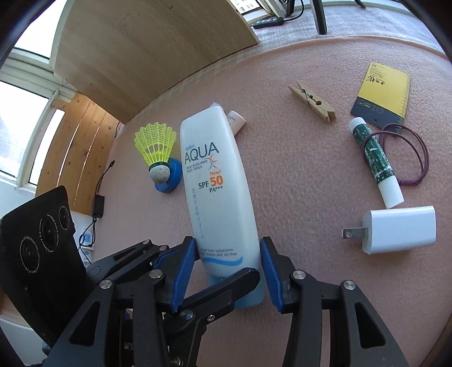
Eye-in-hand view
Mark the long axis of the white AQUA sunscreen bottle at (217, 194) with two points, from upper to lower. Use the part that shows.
(201, 108) and (234, 280)
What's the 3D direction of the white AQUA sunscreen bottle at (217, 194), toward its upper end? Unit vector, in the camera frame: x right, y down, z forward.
[-0.19, -0.97, 0.11]
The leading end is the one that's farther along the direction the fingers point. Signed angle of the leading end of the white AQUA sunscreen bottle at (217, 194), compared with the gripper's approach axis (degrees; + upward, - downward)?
73
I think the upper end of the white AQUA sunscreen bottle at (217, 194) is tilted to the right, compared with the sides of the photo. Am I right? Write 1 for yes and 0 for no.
0
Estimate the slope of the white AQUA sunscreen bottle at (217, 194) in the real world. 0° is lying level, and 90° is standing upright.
18°
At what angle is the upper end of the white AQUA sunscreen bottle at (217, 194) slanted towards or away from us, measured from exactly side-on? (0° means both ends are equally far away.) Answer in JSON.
{"direction": "away", "degrees": 5}
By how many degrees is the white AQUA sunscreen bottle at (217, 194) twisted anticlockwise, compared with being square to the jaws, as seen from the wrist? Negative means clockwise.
12
